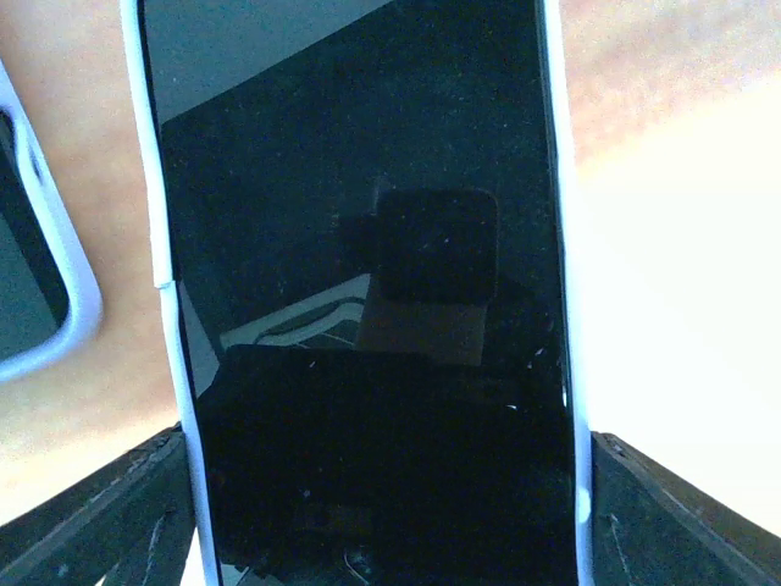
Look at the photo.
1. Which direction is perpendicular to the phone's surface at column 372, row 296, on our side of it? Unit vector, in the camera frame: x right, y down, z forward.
[-0.01, 0.09, -1.00]
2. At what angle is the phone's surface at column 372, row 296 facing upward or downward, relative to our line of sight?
down by 5°
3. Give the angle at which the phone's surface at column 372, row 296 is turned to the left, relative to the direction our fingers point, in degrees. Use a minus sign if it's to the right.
0
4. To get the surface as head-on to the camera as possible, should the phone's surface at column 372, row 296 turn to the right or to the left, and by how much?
turn it right by 3°
